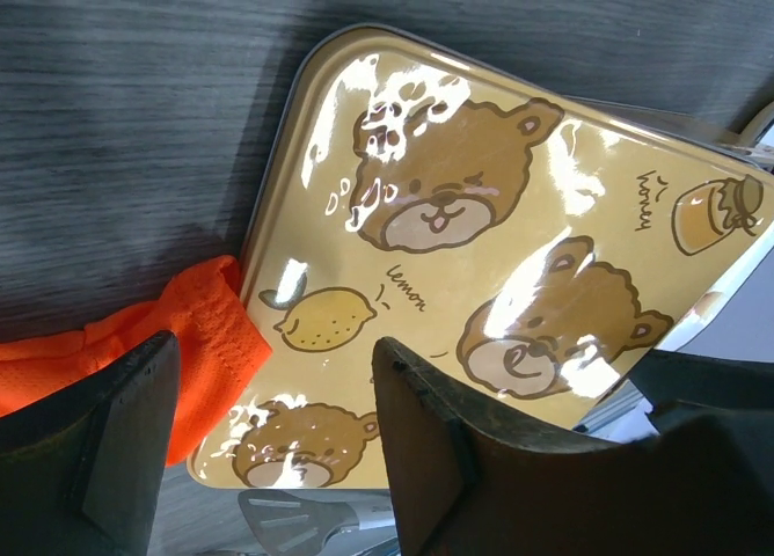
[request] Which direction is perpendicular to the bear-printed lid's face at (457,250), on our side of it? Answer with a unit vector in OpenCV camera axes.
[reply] [0.33, 0.56, -0.76]
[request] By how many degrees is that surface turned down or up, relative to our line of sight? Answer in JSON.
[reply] {"direction": "down", "degrees": 35}
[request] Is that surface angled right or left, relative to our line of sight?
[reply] right
